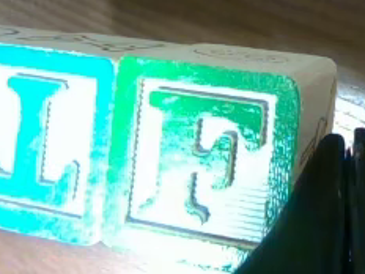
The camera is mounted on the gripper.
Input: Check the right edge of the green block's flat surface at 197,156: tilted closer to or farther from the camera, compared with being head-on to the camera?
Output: closer to the camera
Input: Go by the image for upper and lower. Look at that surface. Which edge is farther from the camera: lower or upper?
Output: the lower edge
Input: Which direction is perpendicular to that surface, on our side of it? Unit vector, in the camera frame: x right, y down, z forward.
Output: [-0.43, 0.22, -0.87]
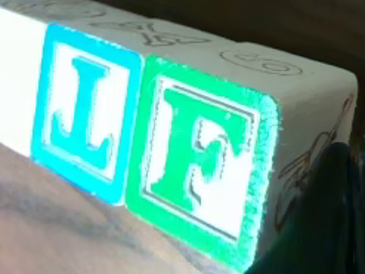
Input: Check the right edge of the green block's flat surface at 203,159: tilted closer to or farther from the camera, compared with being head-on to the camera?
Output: closer to the camera
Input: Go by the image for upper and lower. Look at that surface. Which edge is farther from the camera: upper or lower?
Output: the lower edge
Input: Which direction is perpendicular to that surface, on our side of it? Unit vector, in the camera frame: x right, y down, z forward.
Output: [-0.66, 0.17, -0.74]
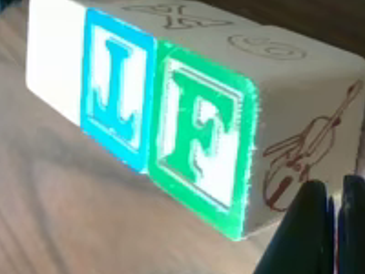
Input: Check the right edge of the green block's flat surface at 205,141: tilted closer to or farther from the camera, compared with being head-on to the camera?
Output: closer to the camera
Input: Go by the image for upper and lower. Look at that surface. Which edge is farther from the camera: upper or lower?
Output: the lower edge
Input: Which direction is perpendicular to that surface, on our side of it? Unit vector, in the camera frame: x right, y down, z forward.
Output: [-0.81, 0.18, -0.56]
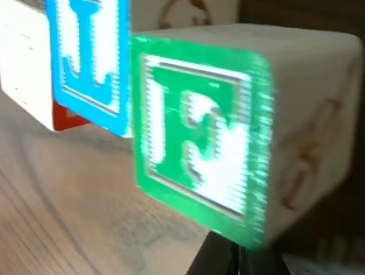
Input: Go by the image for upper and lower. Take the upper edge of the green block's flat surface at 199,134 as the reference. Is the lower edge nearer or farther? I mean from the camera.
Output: farther
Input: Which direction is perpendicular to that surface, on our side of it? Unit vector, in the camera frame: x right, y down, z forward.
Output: [-0.70, 0.26, -0.67]
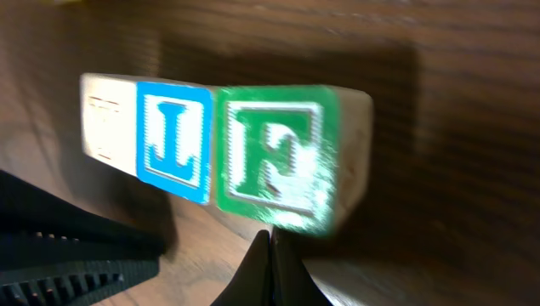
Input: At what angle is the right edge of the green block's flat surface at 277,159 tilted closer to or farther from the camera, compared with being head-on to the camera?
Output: 28° closer to the camera
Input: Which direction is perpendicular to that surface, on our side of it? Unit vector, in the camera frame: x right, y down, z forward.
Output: [-0.48, 0.15, -0.86]
